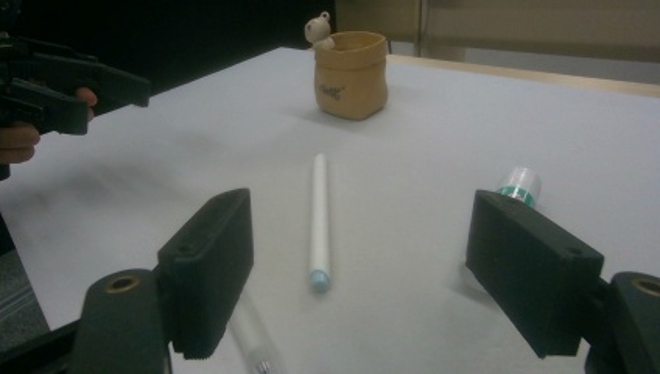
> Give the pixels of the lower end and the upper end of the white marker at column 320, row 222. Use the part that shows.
column 320, row 292 and column 320, row 155
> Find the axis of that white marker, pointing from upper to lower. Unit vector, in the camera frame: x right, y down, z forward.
[0.02, 0.59, -0.81]
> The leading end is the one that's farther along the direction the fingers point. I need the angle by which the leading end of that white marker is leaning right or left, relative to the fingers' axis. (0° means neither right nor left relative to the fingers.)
1 degree left
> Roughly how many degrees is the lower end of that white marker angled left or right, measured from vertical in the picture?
0 degrees
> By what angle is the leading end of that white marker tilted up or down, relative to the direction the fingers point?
19 degrees up
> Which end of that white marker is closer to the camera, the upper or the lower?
The lower end
